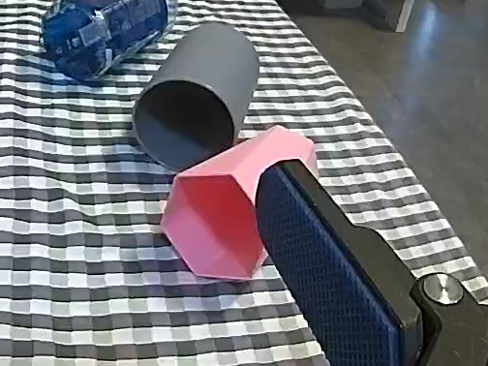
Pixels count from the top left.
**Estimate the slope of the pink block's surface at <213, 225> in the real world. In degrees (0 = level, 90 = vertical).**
83°

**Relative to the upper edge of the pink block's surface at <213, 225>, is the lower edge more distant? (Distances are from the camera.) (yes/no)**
yes

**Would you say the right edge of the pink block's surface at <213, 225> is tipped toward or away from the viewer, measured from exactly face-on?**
toward the viewer

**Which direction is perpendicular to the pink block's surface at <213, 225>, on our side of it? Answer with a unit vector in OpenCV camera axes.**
x=-0.40, y=0.39, z=-0.83

